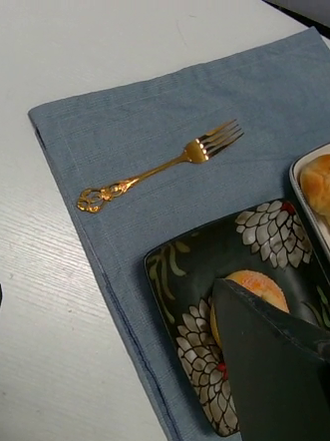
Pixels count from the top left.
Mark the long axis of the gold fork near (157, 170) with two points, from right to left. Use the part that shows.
(242, 130) and (78, 207)
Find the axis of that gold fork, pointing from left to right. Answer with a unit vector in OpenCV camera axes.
x=0.80, y=-0.42, z=0.42
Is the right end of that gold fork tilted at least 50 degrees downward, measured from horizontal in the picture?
no
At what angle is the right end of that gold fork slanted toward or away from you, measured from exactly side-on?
away by 29 degrees
